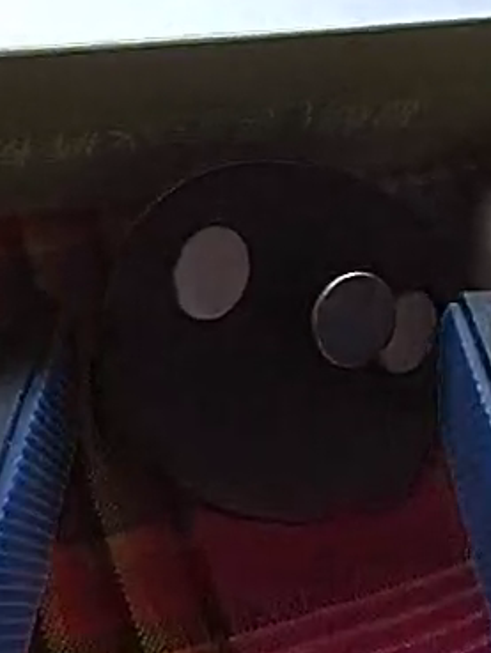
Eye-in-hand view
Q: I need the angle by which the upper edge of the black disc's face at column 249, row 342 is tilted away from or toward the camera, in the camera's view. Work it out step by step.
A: Normal (right, down, forward): [0.31, 0.04, -0.95]
Result: toward by 3°
